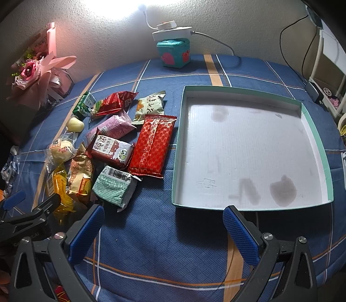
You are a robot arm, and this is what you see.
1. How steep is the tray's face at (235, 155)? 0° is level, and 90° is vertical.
1°
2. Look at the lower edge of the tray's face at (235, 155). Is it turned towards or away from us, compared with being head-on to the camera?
Towards
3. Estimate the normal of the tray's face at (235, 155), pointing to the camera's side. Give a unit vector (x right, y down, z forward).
(-0.14, -0.49, -0.86)
